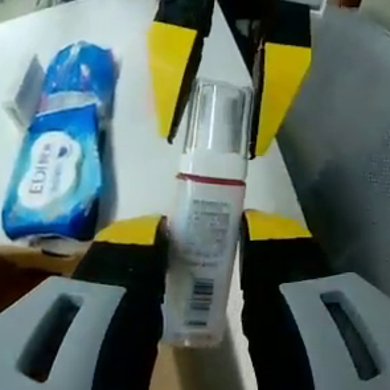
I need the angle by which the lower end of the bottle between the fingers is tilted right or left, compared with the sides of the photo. Left by 7 degrees.
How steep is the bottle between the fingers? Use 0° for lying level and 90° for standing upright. 26 degrees.
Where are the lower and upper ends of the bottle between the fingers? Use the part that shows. [188, 347] and [223, 81]
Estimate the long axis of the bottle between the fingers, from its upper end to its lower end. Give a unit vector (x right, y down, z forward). x=-0.13, y=0.99, z=0.03
